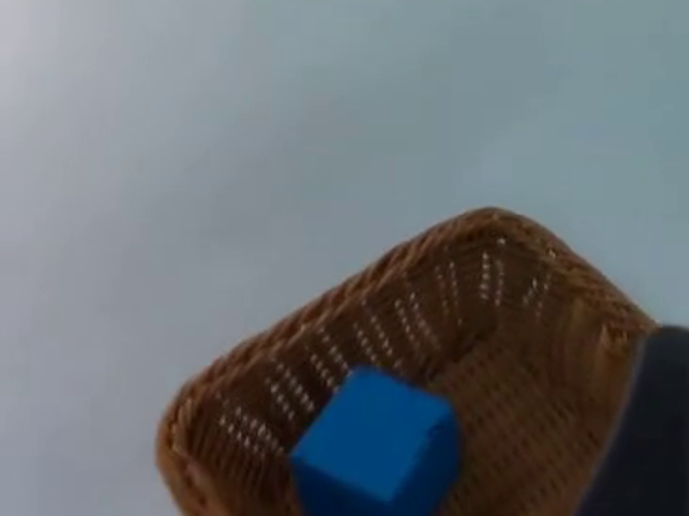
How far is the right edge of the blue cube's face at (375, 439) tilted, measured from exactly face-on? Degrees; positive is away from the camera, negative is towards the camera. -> -7
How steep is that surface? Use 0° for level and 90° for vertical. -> 2 degrees
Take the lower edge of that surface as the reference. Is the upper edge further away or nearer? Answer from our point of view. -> further away
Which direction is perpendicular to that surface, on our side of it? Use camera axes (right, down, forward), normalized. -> [-0.12, -0.65, -0.75]
